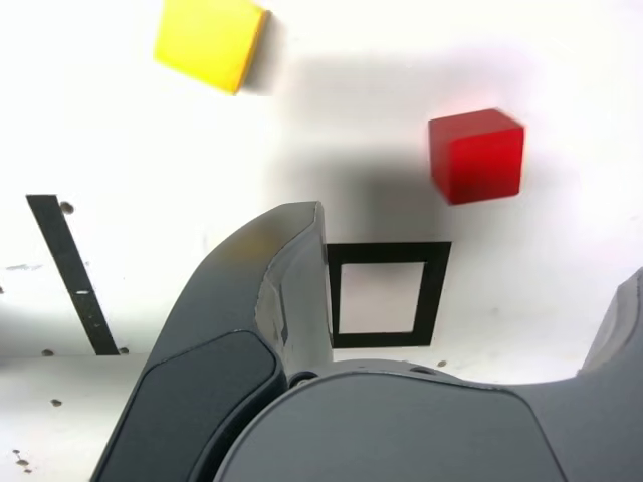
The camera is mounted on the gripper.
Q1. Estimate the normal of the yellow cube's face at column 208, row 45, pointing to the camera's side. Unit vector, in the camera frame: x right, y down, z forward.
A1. x=0.04, y=0.52, z=-0.86

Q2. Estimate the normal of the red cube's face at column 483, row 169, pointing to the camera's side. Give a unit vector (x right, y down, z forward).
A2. x=0.02, y=0.52, z=-0.86

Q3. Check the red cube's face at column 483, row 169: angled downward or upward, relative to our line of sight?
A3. downward

